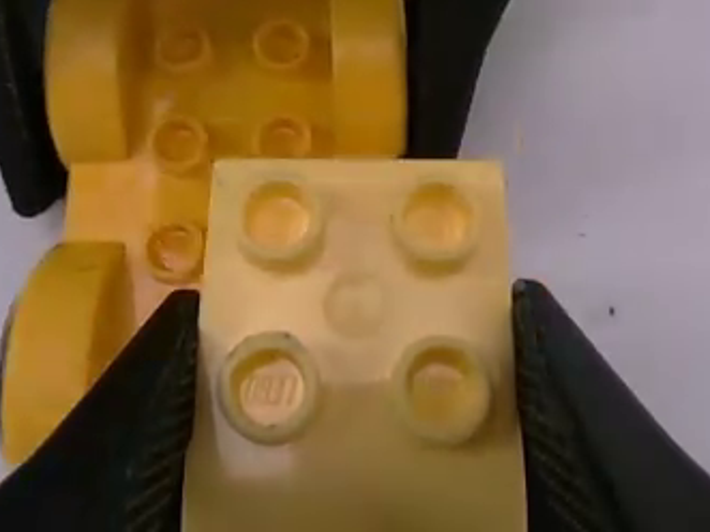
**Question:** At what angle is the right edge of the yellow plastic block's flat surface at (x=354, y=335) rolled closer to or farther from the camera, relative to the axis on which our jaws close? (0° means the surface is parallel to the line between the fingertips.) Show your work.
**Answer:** Normal (right, down, forward): (-0.01, -0.18, -0.98)
Line between the fingertips: (1.00, -0.01, -0.01)
Result: 0 degrees.

